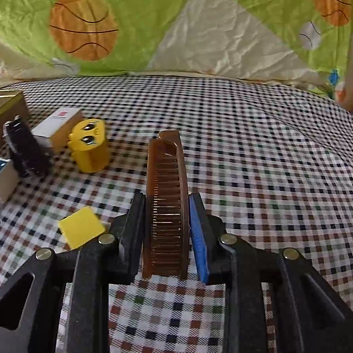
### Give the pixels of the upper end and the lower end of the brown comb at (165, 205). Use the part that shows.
(165, 129) and (166, 280)

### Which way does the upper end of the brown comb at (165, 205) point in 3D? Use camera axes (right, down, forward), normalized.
[-0.03, -0.88, 0.47]

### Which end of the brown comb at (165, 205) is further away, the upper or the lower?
Upper.

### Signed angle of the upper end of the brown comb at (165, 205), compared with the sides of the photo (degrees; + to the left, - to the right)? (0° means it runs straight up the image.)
0

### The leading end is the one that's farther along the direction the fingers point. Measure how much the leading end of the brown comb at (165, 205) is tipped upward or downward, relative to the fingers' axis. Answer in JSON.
{"direction": "up", "degrees": 39}

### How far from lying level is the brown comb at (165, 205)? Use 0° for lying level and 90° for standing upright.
15°.

